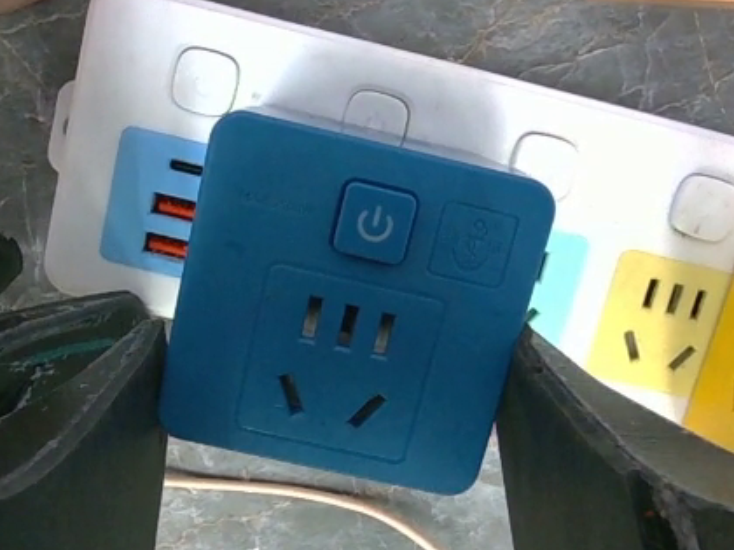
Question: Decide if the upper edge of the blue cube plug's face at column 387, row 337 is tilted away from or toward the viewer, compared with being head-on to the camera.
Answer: Toward the viewer

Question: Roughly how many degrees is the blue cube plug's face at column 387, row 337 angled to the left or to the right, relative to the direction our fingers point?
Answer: 0 degrees

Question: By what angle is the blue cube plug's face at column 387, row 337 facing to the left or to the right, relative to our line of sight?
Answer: To the right by 3 degrees

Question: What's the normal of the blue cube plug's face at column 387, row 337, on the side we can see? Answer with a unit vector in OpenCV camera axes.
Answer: [0.03, 0.21, -0.98]

